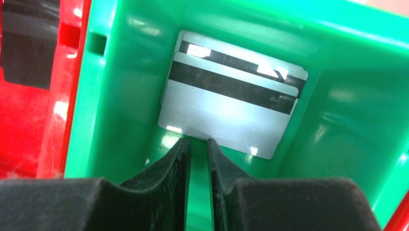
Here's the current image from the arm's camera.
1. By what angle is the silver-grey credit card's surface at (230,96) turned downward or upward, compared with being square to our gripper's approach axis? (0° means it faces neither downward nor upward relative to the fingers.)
Up by 34 deg.
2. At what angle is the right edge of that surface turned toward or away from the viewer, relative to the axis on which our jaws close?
Toward by 4 deg.
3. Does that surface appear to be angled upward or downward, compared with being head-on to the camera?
Down.
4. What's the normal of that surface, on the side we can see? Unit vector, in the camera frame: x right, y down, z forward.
(-0.07, 0.27, -0.96)
